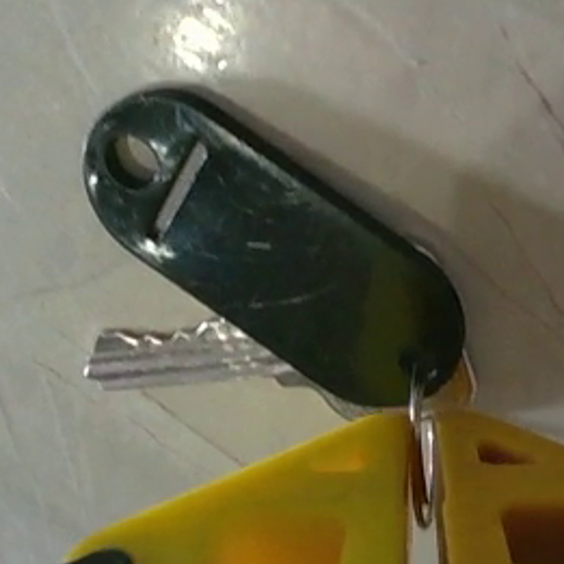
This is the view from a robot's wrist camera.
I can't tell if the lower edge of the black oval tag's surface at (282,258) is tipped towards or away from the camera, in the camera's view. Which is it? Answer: Away.
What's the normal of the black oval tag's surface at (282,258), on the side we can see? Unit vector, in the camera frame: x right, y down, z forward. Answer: x=-0.36, y=0.52, z=-0.78
